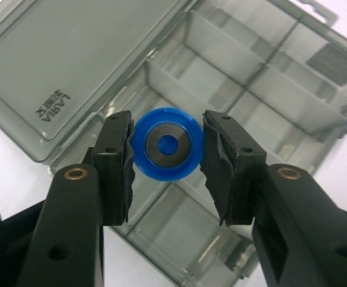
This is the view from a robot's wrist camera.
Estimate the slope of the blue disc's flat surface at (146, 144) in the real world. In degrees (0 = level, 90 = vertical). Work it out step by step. Normal (right, down, forward): (0.05, 0.06, -1.00)
Up: (0.07, -0.20, -0.98)
Result: 15°
